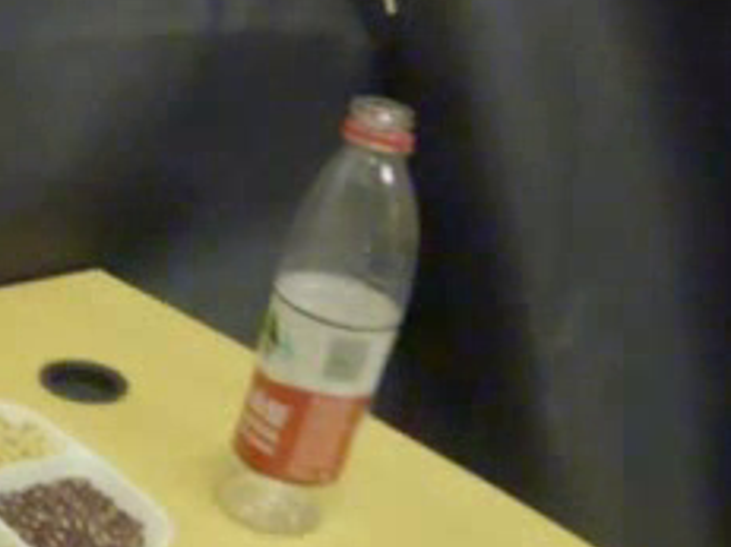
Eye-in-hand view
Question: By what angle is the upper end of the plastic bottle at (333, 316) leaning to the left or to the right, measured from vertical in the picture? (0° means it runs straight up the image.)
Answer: 15 degrees to the right

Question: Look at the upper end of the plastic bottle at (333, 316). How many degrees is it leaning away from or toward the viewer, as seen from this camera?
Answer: 14 degrees toward the viewer

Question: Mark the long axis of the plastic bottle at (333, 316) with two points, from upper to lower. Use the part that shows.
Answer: (378, 97) and (260, 529)

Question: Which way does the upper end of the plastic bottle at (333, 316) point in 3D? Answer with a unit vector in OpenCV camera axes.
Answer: (0.24, -0.95, -0.18)

